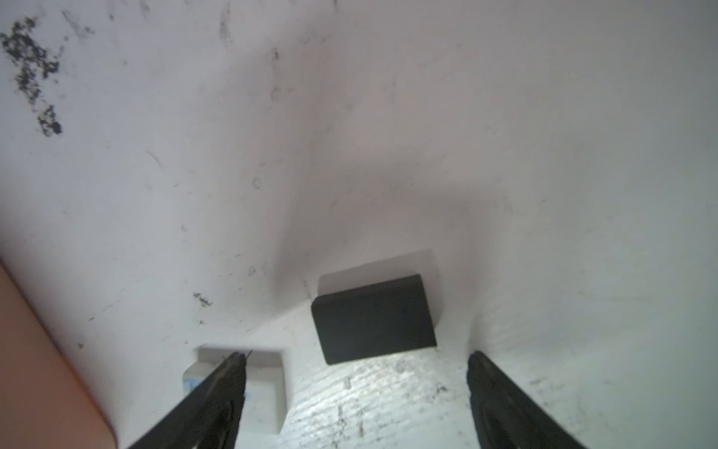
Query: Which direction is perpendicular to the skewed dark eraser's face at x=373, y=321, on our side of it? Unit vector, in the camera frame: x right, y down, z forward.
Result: x=-0.15, y=0.13, z=-0.98
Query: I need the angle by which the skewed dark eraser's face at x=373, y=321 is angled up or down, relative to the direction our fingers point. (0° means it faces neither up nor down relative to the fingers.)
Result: 19 deg up
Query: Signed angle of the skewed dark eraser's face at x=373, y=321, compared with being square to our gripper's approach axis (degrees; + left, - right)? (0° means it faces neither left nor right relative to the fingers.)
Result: 9
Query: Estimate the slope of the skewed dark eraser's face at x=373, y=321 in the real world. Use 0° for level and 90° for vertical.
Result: 2 deg
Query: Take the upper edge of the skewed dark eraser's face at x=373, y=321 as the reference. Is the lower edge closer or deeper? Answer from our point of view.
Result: Deeper
